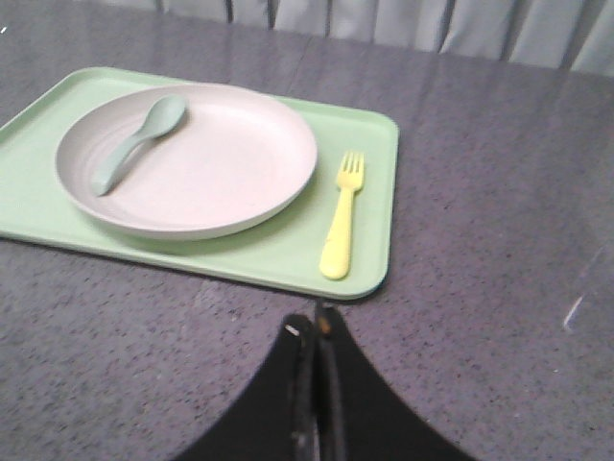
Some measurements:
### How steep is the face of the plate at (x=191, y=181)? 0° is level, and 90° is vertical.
0°

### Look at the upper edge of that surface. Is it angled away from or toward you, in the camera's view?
away

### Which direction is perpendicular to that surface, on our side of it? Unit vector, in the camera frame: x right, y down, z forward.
(0.08, -0.73, -0.68)

